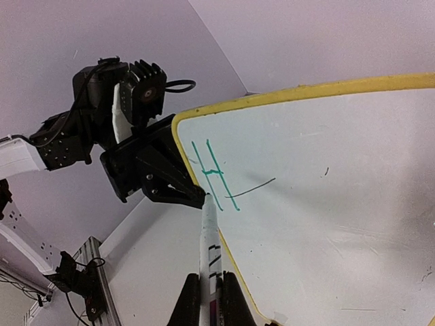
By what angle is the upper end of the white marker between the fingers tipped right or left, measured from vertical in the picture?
left by 1°
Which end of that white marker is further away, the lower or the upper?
upper
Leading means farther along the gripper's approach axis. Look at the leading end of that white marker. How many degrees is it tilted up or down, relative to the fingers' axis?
up by 3°
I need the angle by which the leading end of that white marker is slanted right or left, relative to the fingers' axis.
left by 1°
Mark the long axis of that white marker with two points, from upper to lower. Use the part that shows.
(209, 193) and (212, 325)
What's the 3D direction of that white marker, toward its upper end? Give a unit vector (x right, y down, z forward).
[-0.04, -0.48, 0.88]
